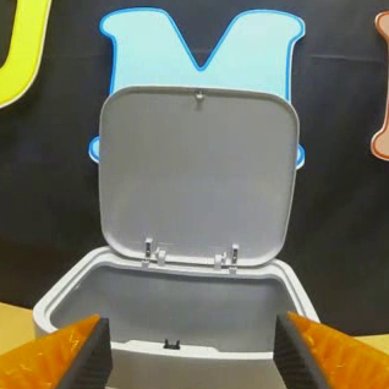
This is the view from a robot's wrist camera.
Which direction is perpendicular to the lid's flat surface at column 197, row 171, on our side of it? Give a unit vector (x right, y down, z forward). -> (-0.03, 0.40, -0.91)
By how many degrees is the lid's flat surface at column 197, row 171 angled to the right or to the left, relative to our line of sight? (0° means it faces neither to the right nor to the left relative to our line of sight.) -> 2 degrees left
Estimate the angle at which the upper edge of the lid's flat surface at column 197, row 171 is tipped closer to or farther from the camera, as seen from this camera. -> 20 degrees closer
